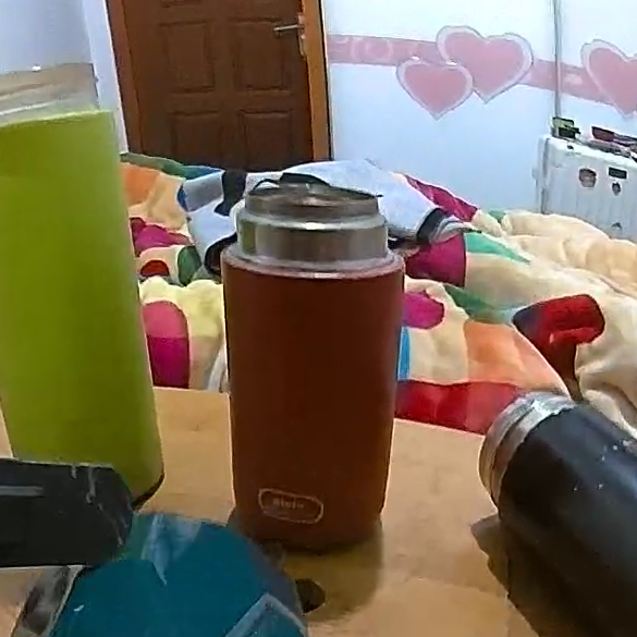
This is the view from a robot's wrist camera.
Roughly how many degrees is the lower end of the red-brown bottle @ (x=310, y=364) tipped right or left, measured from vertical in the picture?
left by 2 deg

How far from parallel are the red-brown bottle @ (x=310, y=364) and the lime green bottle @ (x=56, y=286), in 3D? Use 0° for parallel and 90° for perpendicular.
2 deg

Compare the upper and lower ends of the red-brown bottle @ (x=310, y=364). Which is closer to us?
upper

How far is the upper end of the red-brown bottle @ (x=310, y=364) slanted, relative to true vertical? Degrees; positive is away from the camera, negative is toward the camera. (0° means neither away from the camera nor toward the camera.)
2

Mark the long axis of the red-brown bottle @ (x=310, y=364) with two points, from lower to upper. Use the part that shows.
(x=300, y=547) and (x=312, y=183)

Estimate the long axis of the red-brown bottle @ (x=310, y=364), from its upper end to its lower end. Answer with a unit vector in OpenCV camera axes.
(-0.05, 0.95, 0.30)

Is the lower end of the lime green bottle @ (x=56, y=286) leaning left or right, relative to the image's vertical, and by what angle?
right by 10 deg

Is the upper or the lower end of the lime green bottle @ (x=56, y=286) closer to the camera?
upper

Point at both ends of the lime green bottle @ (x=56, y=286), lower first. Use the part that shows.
(x=97, y=507) and (x=19, y=71)

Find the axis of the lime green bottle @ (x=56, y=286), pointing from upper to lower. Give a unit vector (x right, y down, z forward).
(-0.02, 0.95, 0.32)

